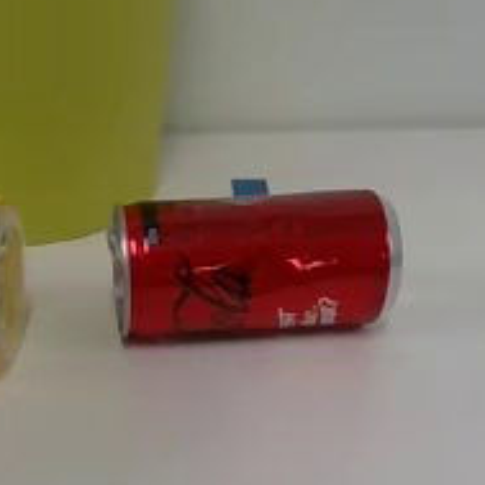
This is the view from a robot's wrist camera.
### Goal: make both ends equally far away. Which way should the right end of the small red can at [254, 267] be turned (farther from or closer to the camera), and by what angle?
turn it 13° closer to the camera

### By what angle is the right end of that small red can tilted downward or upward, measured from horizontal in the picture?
4° up

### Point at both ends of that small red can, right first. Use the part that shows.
[401, 257] and [113, 278]

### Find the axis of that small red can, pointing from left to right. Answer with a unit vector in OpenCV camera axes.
(0.98, -0.06, 0.21)

